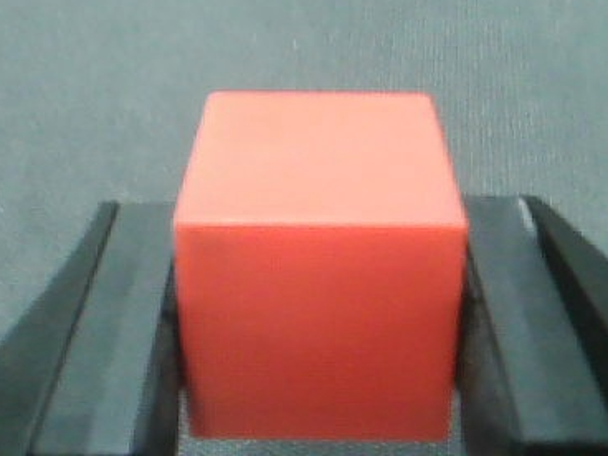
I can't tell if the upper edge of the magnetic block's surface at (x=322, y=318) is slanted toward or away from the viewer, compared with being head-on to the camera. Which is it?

toward

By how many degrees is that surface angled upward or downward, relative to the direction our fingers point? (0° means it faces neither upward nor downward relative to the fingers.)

down by 6°

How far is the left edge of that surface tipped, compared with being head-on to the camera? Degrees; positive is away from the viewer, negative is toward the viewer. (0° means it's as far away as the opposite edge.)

-2

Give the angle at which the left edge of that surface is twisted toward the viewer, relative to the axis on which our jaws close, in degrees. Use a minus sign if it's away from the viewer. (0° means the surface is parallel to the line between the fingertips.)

0

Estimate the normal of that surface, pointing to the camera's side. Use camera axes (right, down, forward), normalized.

[0.01, 0.65, -0.76]

